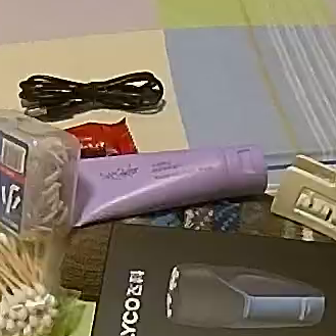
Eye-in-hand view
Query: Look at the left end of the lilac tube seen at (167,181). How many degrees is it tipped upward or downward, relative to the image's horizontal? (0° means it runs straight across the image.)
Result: downward by 8 degrees
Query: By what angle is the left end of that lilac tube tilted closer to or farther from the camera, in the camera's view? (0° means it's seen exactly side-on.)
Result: closer to the camera by 4 degrees
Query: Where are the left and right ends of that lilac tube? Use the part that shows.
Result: (68,197) and (267,168)
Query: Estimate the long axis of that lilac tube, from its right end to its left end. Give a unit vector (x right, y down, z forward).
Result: (-0.99, 0.14, -0.07)
